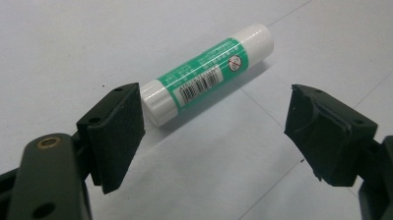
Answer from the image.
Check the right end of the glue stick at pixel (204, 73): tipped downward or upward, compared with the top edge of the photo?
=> up
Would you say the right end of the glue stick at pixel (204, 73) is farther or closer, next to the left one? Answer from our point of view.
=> farther
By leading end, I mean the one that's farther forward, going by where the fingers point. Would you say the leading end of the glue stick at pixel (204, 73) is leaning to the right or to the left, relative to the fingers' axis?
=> right
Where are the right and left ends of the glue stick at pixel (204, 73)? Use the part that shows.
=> (270, 33) and (143, 111)
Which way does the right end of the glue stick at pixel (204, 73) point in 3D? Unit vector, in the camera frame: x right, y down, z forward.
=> [0.79, -0.53, 0.29]
